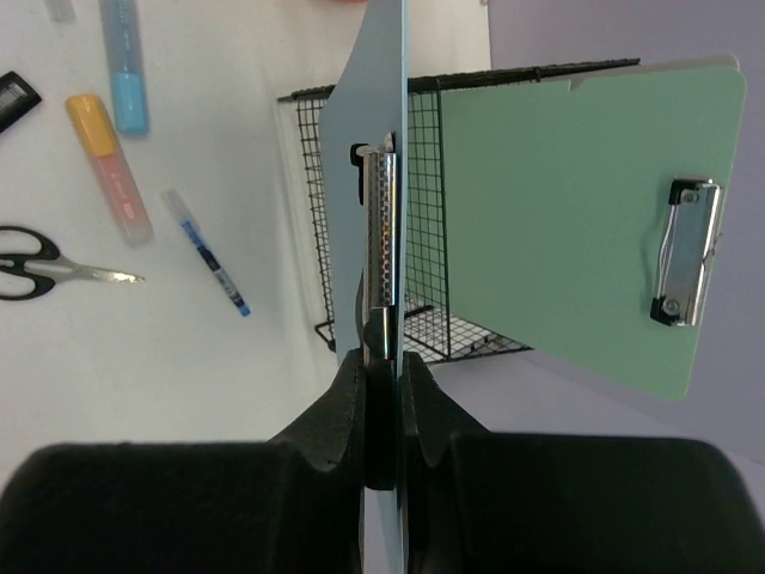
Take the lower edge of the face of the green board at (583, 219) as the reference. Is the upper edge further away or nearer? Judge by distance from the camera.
nearer

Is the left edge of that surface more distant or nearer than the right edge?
more distant

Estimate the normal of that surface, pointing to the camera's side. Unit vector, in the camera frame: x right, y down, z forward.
x=-0.76, y=0.28, z=-0.59

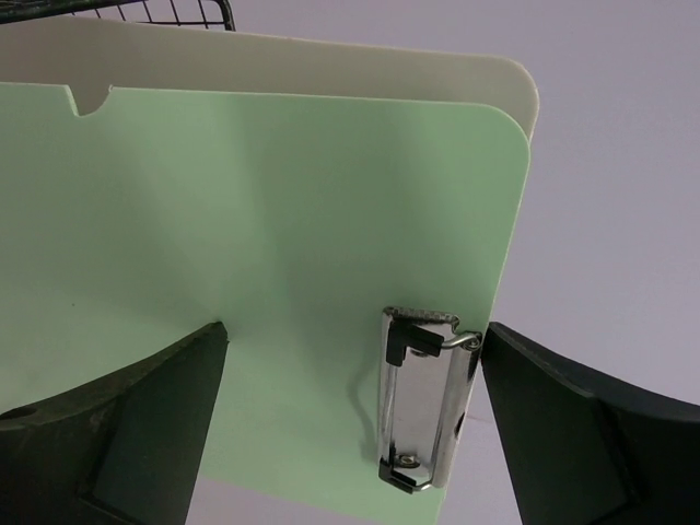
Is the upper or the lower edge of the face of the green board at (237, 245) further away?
lower

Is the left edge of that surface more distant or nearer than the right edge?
more distant

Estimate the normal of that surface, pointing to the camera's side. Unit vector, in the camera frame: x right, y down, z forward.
x=-0.20, y=0.45, z=-0.87

